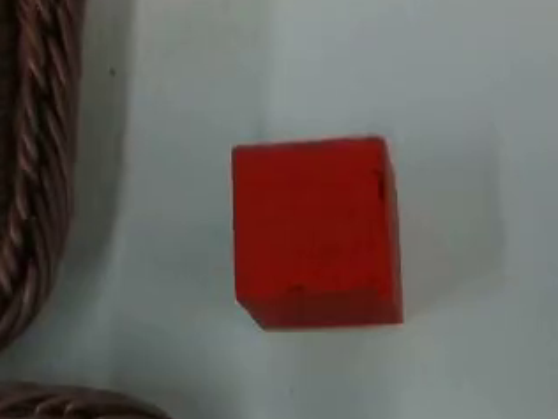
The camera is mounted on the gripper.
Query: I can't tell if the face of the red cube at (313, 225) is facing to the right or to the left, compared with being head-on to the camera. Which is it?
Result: To the left.
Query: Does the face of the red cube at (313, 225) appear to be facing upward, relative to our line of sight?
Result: Yes.
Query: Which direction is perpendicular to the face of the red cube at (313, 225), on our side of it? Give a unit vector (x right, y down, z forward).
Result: [-0.17, -0.36, -0.92]
